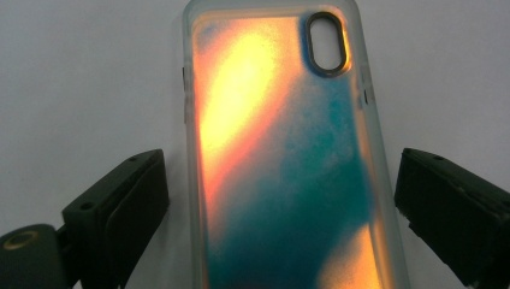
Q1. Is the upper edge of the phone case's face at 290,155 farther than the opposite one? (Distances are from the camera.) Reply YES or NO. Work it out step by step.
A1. Normal (right, down, forward): [0.07, -0.19, -0.98]
Result: YES

